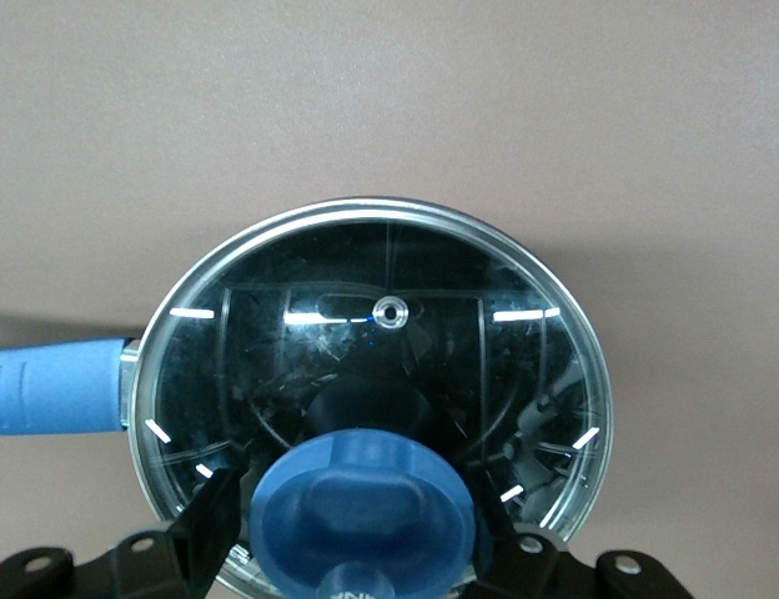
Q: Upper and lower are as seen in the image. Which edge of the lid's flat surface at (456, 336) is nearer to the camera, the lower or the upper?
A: The upper edge
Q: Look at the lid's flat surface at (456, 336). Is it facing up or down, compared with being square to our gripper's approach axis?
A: Down
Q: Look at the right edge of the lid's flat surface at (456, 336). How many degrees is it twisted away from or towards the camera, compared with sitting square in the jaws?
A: 2 degrees away from the camera
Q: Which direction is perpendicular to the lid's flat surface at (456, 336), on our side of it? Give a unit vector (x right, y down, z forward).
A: (0.05, 0.25, -0.97)
